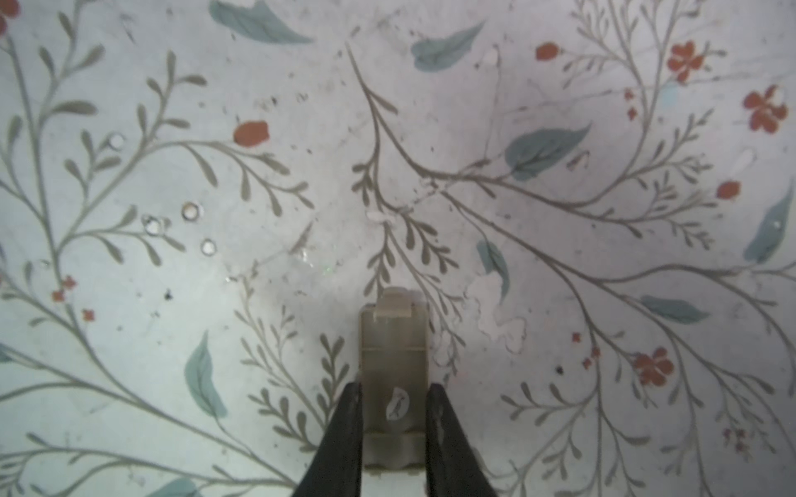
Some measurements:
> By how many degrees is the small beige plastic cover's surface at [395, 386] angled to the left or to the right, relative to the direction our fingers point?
6 deg to the right.
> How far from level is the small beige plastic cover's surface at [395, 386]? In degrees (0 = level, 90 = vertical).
7 deg.
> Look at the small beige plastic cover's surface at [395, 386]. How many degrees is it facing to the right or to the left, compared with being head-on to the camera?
7 deg to the right.
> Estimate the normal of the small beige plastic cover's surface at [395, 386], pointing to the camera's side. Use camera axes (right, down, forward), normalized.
(0.12, -0.01, -0.99)
